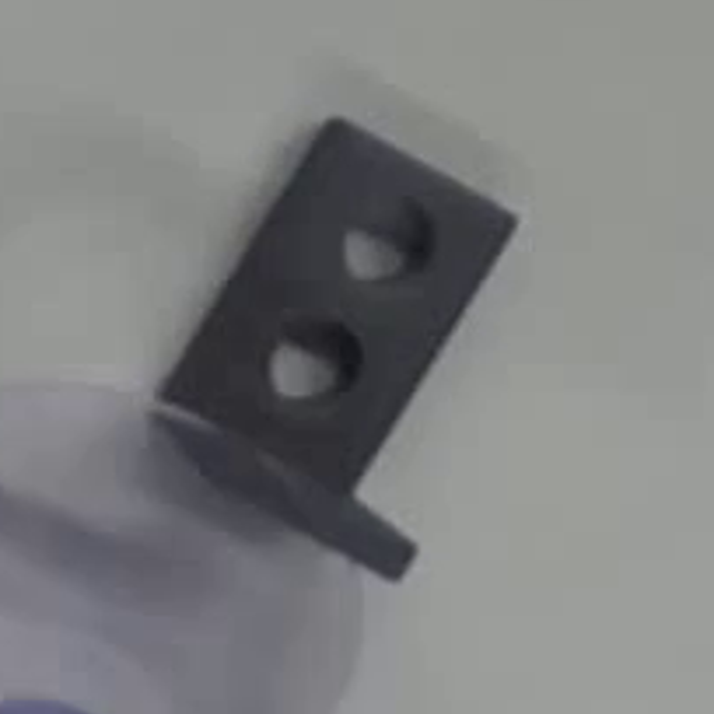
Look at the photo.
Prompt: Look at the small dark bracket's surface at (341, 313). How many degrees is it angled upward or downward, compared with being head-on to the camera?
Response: 4 deg down

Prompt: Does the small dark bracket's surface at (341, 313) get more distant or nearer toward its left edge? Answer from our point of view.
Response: nearer

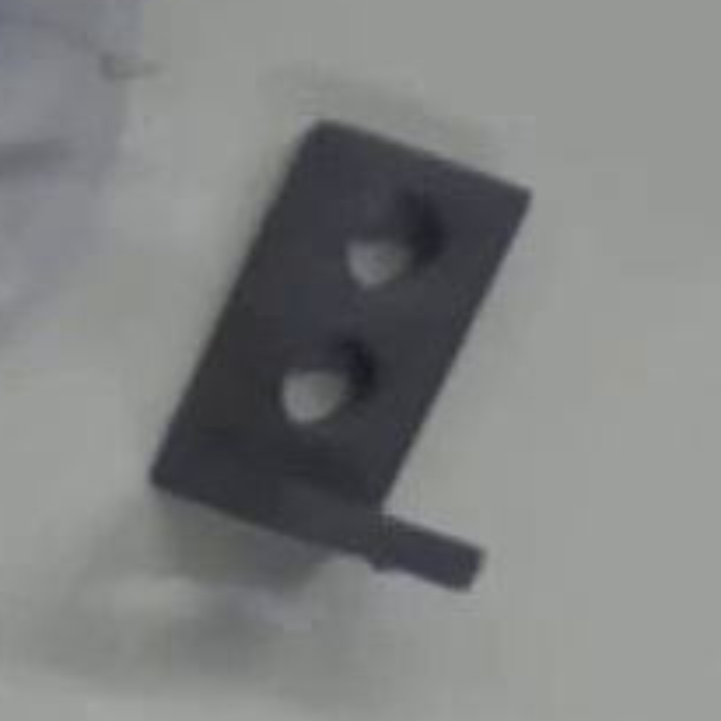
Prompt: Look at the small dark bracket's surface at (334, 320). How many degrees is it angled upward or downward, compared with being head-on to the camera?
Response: 3 deg down

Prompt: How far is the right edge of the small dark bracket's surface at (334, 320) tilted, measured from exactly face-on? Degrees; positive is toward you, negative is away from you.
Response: -22

